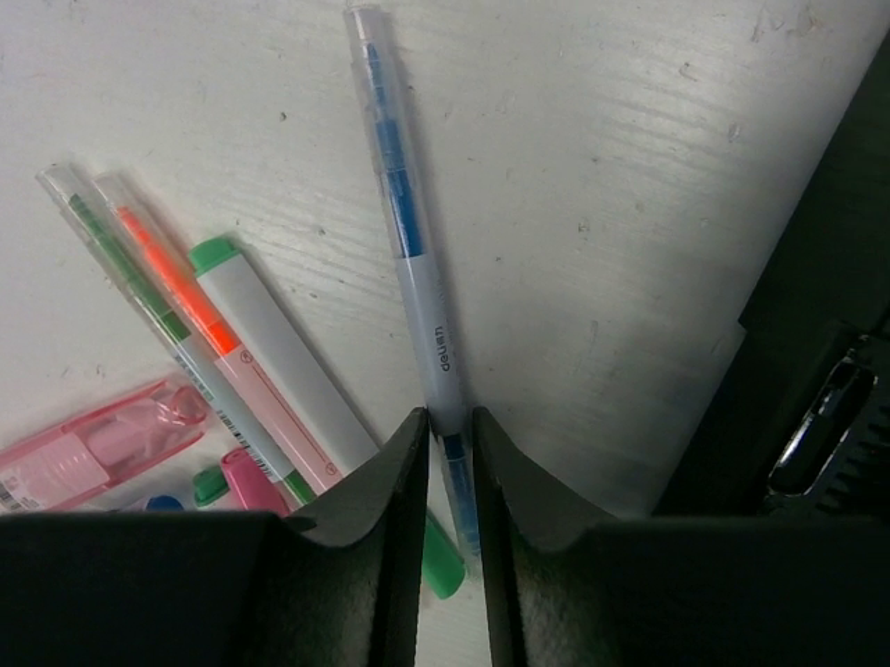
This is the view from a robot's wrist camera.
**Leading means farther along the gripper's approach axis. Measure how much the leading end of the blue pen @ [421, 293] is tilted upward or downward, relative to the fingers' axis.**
Up by 57°.

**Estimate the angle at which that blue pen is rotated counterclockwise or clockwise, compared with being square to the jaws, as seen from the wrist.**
CCW by 12°.

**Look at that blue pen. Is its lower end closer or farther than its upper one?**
Farther.

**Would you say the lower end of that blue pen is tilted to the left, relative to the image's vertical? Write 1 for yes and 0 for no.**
0

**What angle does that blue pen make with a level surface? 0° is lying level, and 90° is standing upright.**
3°.

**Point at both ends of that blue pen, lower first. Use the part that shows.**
[475, 555] and [363, 6]

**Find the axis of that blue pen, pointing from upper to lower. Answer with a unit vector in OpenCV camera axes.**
(0.19, 0.94, 0.28)

